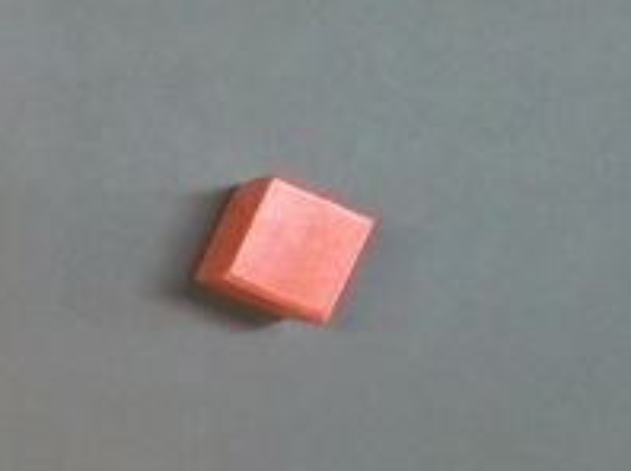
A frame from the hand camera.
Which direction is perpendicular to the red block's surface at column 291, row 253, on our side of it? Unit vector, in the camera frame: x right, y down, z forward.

(0.38, -0.08, -0.92)

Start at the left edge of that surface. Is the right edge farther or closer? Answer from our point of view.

Farther

